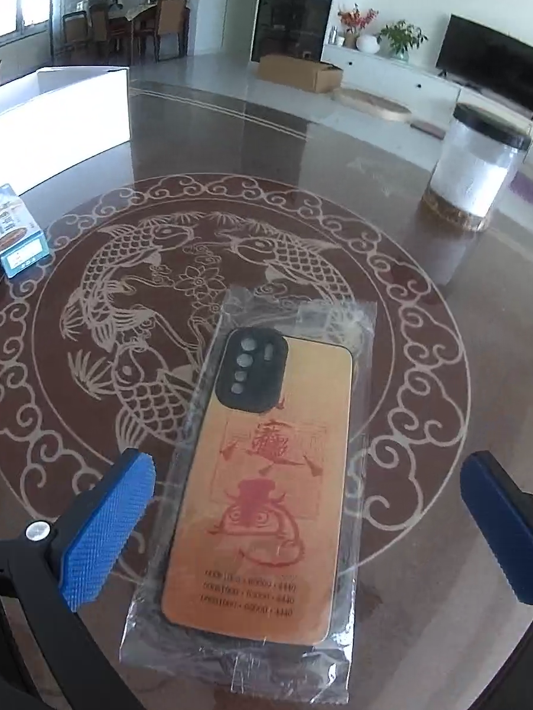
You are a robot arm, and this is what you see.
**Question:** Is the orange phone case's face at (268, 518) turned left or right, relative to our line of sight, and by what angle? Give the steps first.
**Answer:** Normal (right, down, forward): (0.05, -0.56, -0.83)
Result: 2° right

